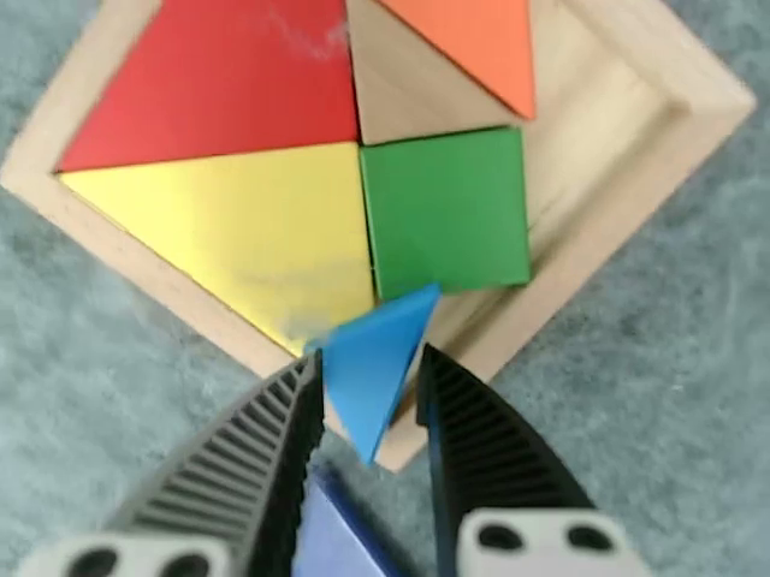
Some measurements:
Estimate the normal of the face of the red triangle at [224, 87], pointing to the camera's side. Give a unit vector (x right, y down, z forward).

x=-0.04, y=0.29, z=-0.96

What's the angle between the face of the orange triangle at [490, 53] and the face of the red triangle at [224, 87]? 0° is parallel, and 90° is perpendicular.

1°

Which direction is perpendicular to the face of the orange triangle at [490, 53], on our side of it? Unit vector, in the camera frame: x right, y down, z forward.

x=-0.04, y=0.28, z=-0.96

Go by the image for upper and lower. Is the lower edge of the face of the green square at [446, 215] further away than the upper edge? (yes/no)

yes

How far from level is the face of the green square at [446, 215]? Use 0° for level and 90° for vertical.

0°

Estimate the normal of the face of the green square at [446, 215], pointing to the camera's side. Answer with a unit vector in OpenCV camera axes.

x=-0.03, y=0.28, z=-0.96

